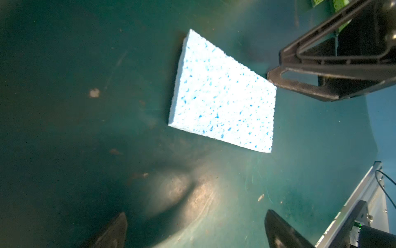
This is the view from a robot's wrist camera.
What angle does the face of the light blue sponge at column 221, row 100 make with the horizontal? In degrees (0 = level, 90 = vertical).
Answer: 1 degree
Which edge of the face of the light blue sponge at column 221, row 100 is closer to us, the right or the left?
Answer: the left edge
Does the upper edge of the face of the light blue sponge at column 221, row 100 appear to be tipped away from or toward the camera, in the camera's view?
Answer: away from the camera
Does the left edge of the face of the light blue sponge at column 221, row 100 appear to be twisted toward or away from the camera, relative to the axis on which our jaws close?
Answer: toward the camera
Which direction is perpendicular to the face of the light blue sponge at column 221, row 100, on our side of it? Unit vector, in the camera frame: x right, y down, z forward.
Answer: (0.48, -0.08, -0.88)
